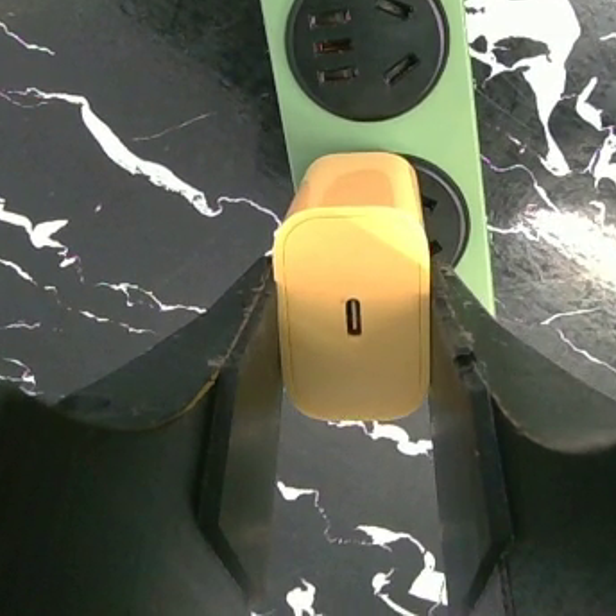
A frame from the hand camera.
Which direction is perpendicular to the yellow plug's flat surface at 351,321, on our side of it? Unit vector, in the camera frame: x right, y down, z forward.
x=-0.15, y=0.47, z=-0.87
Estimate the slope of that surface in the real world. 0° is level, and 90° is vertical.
1 degree.
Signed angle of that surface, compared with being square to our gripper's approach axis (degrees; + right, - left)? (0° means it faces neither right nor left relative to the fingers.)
-5
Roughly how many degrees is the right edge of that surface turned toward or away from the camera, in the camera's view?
Toward the camera by 6 degrees.
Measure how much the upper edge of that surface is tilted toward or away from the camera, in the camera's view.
Toward the camera by 29 degrees.
